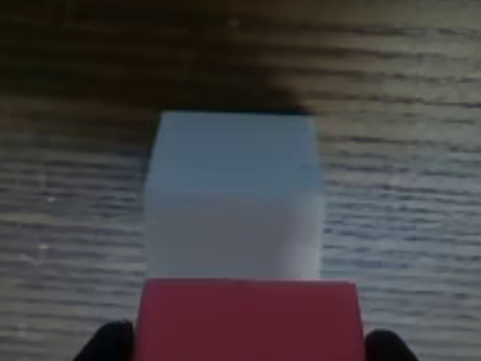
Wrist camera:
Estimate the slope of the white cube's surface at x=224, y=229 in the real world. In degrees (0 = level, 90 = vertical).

10 deg.

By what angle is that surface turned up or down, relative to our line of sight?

Down by 22 deg.

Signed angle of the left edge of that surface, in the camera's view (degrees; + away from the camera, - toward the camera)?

3

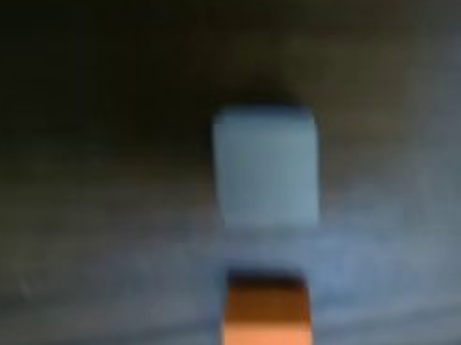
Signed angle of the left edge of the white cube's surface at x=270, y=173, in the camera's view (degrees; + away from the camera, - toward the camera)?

4

